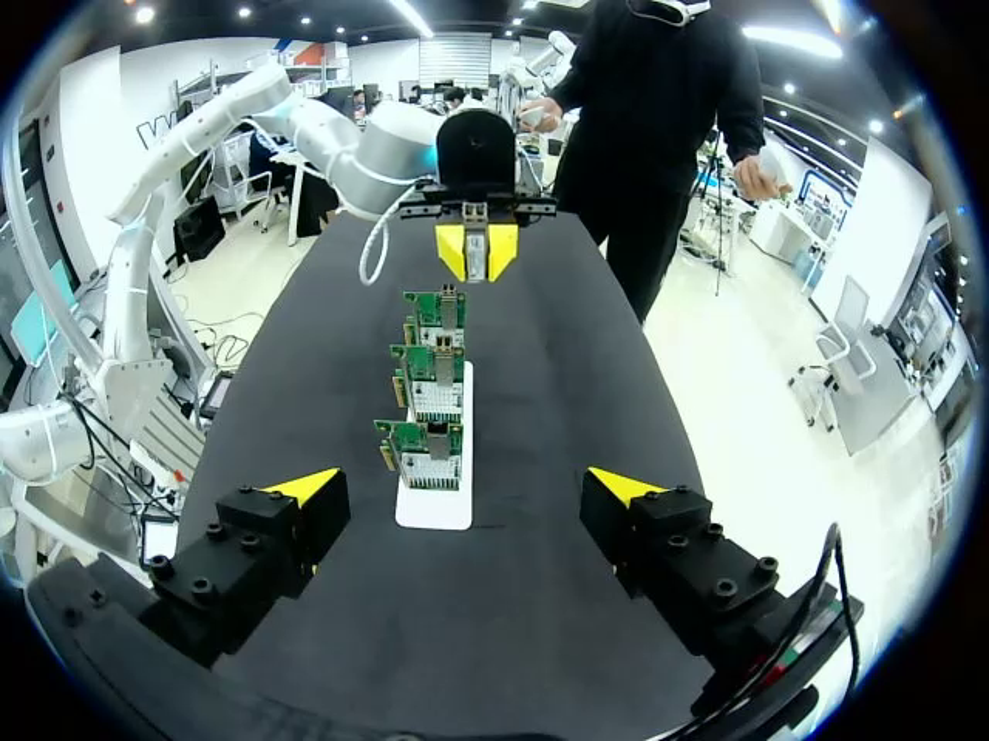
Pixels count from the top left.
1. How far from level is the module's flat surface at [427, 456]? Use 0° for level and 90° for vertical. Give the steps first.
Normal (right, down, forward): (0.01, 0.74, -0.67)
Up: (0.07, -0.64, -0.77)
Result: 87°
